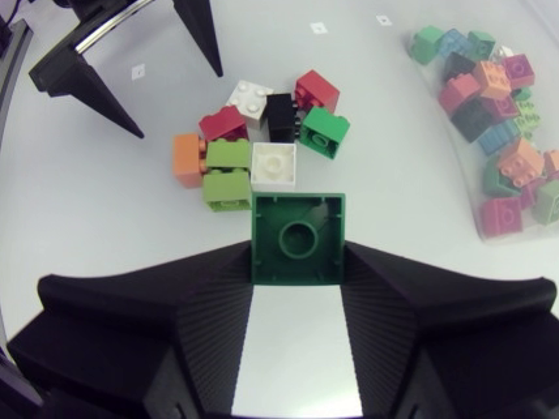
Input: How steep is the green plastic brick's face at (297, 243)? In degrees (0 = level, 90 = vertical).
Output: 8 deg
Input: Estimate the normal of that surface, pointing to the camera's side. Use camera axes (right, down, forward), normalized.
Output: [-0.03, -0.11, -0.99]
